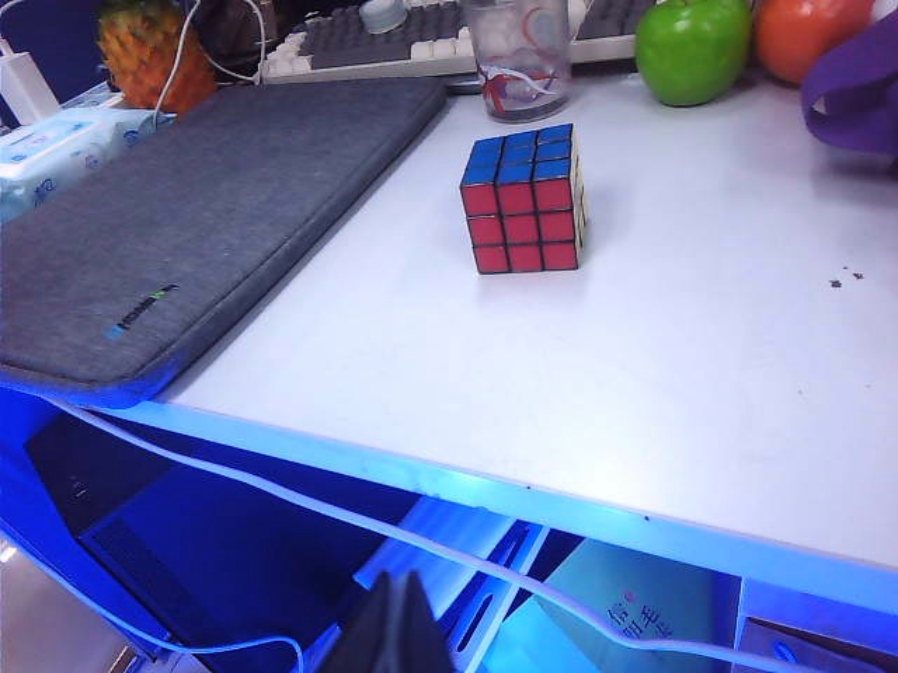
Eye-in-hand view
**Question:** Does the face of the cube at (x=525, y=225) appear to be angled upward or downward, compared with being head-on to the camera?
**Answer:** down

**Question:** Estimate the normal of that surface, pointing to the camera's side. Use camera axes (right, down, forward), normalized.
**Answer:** x=-0.20, y=0.66, z=-0.73

